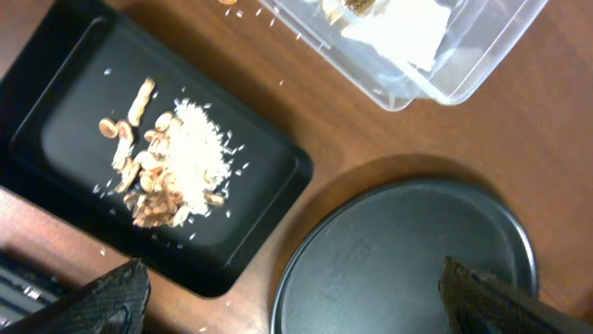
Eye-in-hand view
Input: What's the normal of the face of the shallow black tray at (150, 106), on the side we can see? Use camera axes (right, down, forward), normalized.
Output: x=0.16, y=0.16, z=-0.97
